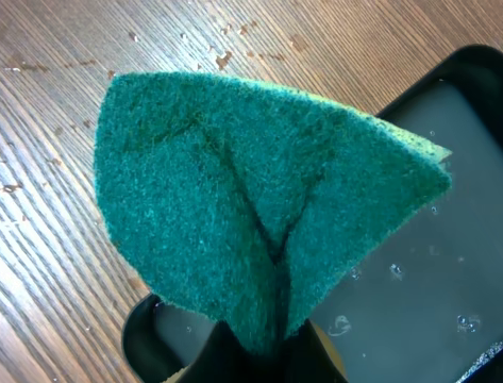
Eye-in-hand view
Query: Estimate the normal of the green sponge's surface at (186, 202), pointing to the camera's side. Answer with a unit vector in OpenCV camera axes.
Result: (-0.28, 0.11, -0.95)
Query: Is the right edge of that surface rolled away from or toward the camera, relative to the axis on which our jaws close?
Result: toward the camera
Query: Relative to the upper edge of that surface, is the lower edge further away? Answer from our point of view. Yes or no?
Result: yes
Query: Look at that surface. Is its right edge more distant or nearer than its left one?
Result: nearer
